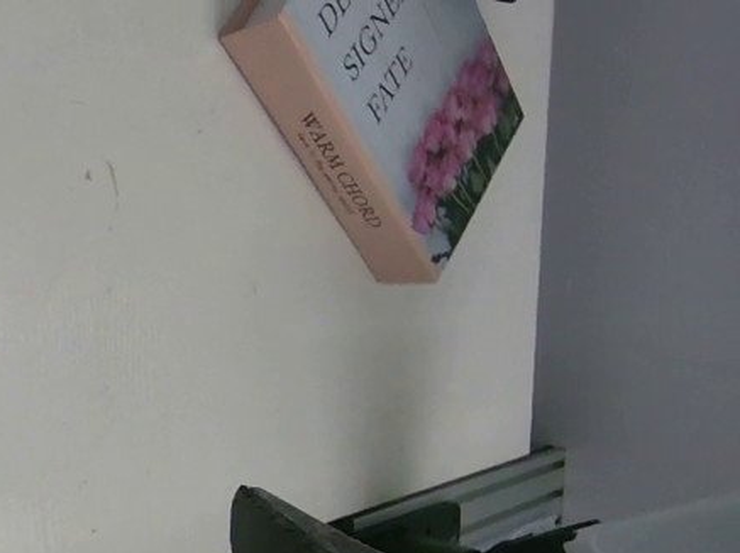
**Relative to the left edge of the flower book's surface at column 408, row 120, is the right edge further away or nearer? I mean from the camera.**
further away

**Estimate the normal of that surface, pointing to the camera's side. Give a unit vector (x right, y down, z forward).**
x=0.84, y=-0.04, z=-0.54

